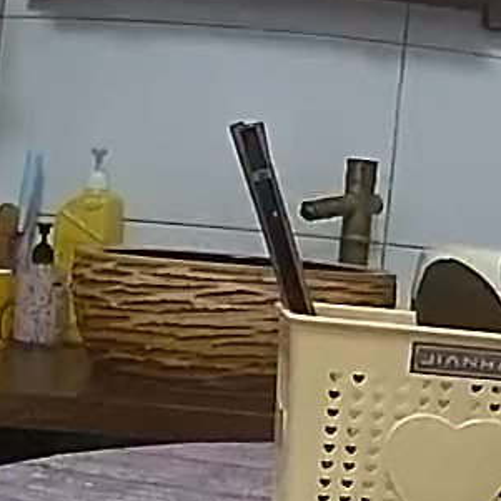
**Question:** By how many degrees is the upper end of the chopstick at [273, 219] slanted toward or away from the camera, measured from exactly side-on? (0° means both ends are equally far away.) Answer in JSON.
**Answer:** {"direction": "none", "degrees": 0}

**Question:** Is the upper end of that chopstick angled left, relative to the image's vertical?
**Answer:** yes

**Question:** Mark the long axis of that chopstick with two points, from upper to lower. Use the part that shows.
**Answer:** [244, 120] and [302, 318]

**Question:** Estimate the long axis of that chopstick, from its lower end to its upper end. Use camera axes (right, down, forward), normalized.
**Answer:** [-0.28, -0.96, -0.03]

